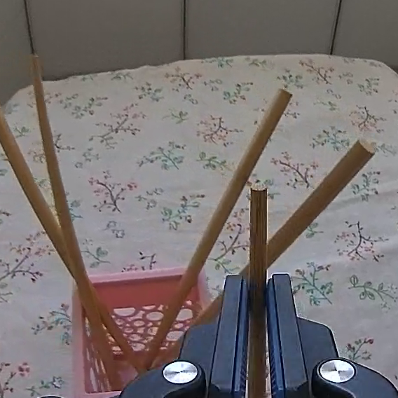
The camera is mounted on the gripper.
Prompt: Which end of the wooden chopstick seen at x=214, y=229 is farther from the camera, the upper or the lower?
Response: The lower end.

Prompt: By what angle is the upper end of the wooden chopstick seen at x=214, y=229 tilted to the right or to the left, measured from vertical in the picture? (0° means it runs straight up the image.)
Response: 27° to the right.

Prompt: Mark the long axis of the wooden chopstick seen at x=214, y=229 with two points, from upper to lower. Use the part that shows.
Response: x=286, y=91 and x=144, y=366

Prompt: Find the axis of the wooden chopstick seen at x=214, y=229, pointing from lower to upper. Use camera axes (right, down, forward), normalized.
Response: (0.44, -0.87, -0.23)

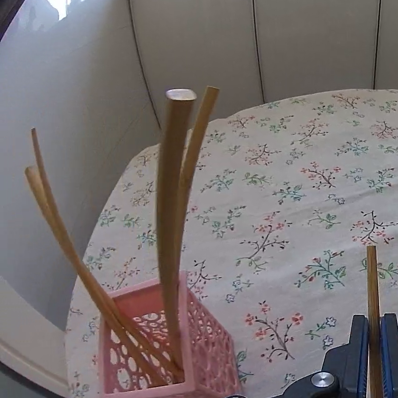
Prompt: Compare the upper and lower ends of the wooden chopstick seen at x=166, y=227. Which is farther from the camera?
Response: The lower end.

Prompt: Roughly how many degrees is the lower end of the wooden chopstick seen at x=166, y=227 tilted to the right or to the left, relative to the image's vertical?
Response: 0°.

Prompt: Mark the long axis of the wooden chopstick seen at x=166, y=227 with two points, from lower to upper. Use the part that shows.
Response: x=181, y=366 and x=183, y=89

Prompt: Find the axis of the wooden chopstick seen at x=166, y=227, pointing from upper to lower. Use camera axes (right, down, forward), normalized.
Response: (-0.10, 0.75, 0.66)

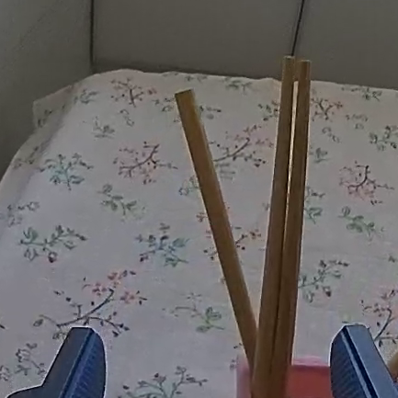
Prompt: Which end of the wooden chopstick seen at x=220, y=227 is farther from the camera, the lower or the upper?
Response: The lower end.

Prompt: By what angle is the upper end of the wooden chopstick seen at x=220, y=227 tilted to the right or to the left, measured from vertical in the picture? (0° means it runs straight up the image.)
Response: 15° to the left.

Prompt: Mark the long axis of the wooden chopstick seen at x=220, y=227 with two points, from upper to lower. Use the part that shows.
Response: x=183, y=90 and x=257, y=365

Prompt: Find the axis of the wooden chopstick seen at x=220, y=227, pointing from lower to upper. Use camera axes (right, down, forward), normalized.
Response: (-0.26, -0.95, -0.17)

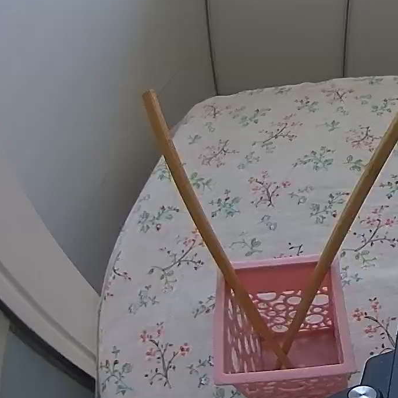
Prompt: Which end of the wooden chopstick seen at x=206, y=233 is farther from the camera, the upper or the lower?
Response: The lower end.

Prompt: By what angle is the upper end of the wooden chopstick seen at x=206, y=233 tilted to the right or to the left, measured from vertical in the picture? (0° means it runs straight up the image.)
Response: 27° to the left.

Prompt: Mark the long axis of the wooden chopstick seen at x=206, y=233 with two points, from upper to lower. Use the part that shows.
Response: x=148, y=90 and x=288, y=367

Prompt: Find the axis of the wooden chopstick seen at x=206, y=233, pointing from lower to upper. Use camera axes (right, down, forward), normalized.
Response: (-0.45, -0.89, -0.10)

